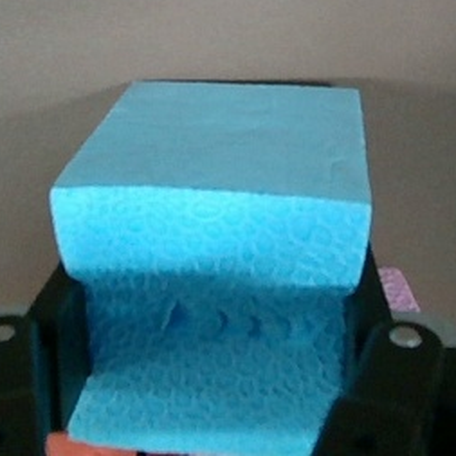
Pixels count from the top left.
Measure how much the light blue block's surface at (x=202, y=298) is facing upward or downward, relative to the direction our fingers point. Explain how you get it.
Normal (right, down, forward): (-0.11, 0.47, -0.88)
Fingers: (0.05, -0.35, 0.93)
Result: 7 degrees downward
